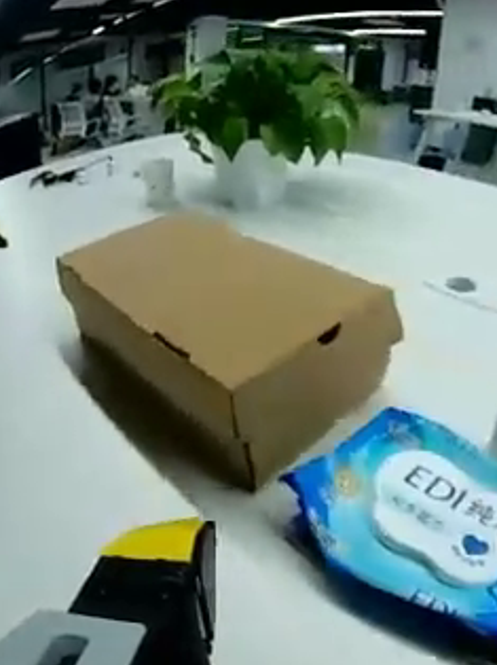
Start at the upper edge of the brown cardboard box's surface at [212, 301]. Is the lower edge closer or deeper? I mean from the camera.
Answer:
closer
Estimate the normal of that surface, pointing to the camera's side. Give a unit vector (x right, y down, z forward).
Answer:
(-0.09, -0.84, -0.53)
